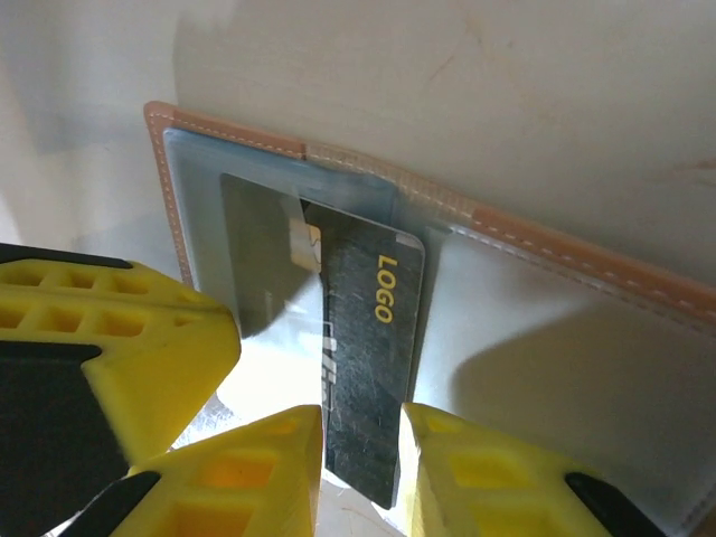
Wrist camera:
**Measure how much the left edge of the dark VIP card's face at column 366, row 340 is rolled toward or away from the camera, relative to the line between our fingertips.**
Away by 32°.

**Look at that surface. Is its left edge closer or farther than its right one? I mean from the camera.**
Farther.

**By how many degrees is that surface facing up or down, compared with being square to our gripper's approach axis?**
Down by 1°.

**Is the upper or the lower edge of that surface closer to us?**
Upper.

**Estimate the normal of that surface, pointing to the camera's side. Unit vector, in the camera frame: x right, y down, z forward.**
(-0.53, 0.39, -0.75)

